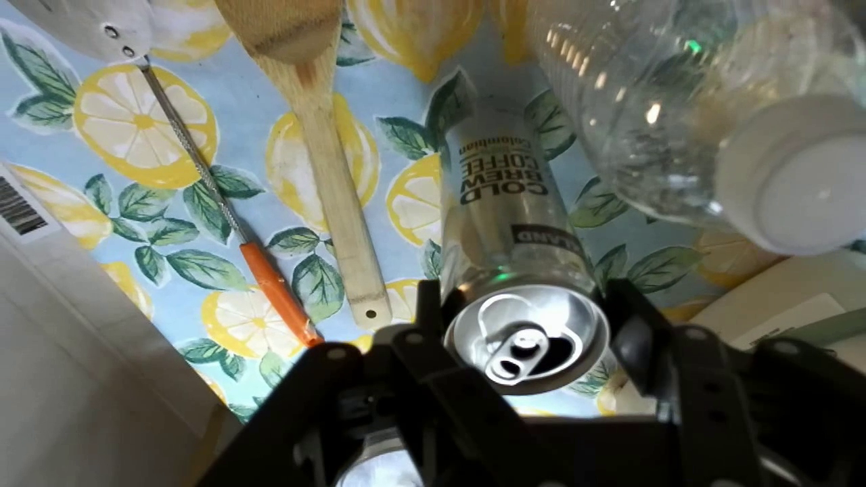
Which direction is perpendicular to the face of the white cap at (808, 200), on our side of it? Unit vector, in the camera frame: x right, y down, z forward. x=-0.10, y=0.53, z=-0.84
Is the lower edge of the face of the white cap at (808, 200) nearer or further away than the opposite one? Further away.
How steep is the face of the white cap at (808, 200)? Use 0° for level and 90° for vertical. 4°.
